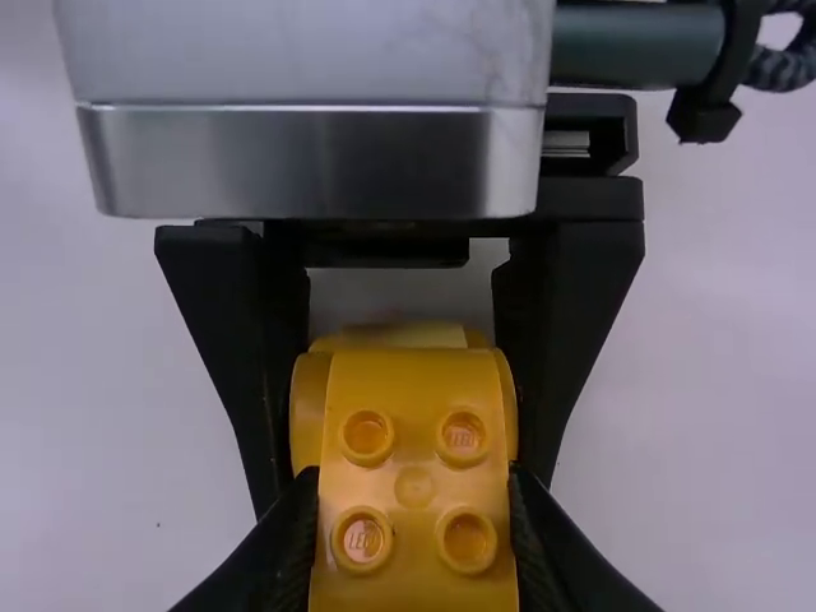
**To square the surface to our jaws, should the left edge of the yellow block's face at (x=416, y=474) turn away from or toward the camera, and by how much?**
turn it away from the camera by 1°

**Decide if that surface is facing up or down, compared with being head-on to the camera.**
up

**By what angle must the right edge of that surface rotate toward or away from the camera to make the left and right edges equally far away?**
turn it toward the camera by 1°

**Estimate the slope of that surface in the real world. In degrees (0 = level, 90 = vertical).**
5°

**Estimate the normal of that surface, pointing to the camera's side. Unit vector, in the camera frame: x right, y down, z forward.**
(0.01, -0.59, -0.81)

